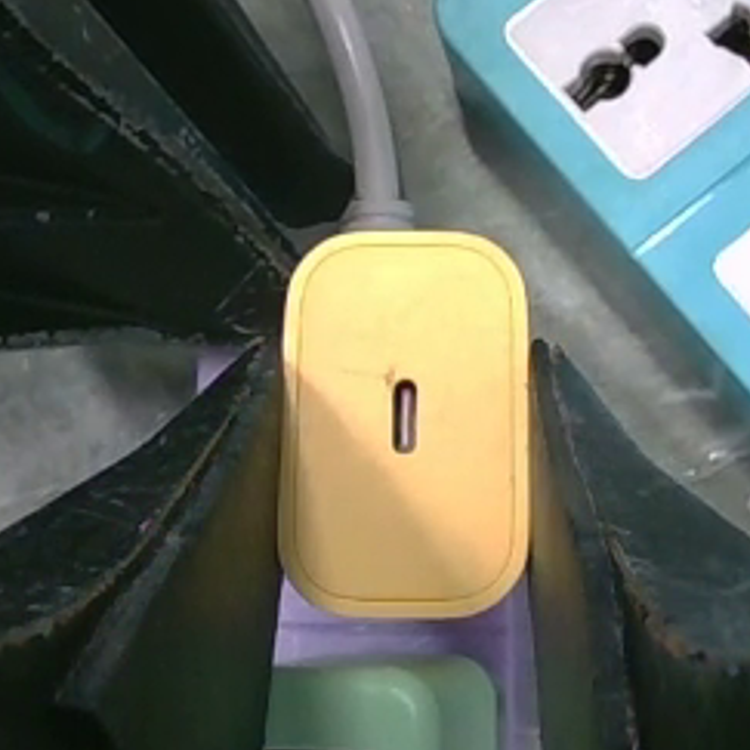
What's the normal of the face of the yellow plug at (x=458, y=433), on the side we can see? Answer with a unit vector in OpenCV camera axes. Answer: [-0.10, -0.19, -0.98]
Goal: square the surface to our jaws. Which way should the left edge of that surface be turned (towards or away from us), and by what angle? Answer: Turn it towards us by 2 degrees.
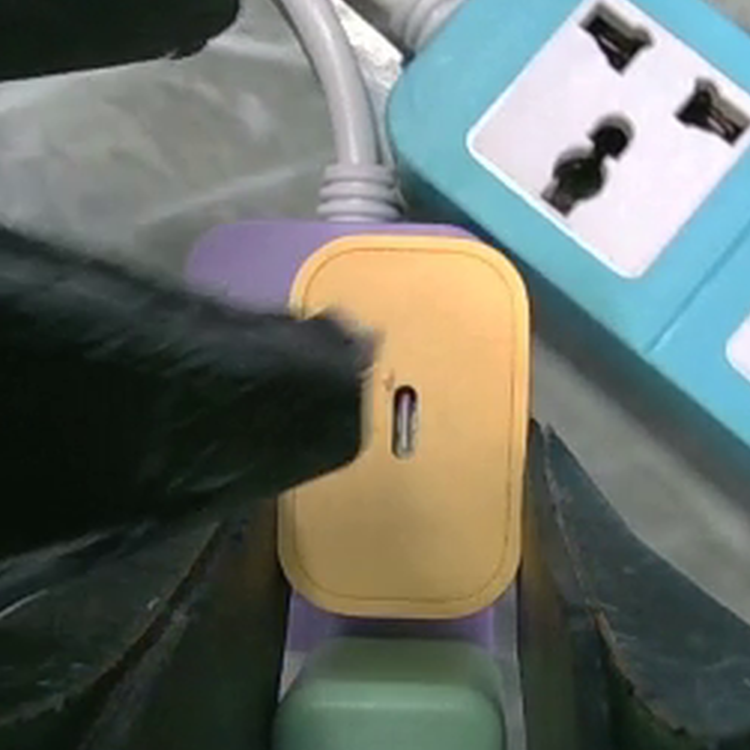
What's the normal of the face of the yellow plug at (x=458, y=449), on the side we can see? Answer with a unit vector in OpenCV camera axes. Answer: [-0.07, -0.06, -1.00]
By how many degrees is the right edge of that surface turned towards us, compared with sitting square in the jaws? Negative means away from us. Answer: 0
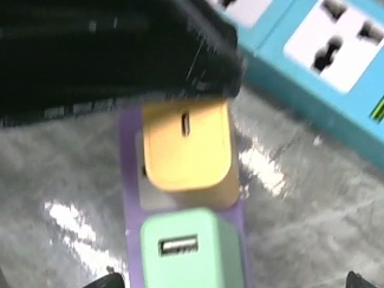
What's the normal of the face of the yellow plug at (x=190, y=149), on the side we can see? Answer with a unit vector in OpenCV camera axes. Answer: [-0.24, -0.19, -0.95]
